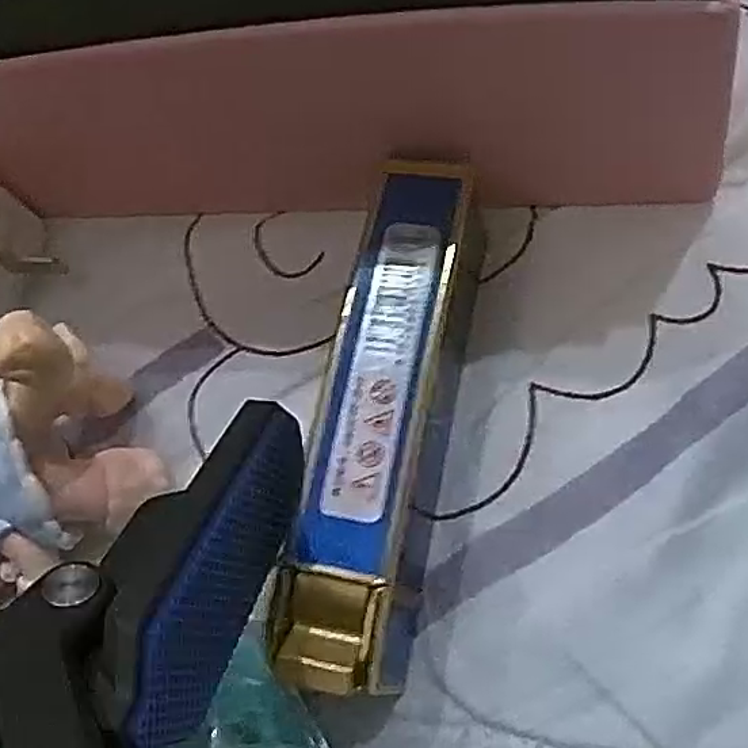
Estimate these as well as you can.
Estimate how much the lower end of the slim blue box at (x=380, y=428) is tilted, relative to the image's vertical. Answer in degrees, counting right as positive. -11
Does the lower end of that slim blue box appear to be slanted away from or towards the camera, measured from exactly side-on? Towards
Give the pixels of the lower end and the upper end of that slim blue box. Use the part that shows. (x=332, y=695) and (x=439, y=161)
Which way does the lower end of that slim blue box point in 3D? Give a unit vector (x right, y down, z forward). [-0.21, 0.93, -0.30]
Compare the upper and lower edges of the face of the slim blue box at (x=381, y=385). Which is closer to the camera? Lower
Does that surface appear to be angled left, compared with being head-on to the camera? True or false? True
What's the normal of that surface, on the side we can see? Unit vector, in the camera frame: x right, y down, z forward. [-0.22, -0.35, -0.91]
